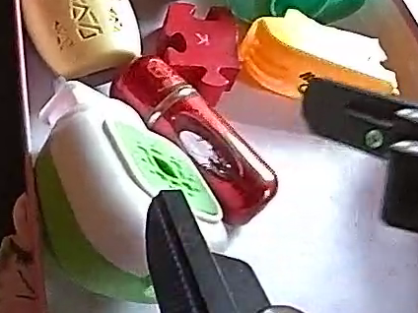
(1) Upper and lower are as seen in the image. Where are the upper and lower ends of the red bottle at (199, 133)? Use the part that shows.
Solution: (131, 62) and (266, 204)
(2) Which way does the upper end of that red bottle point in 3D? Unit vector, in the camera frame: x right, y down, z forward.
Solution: [-0.68, -0.72, 0.11]
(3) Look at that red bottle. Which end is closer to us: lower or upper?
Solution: the lower end
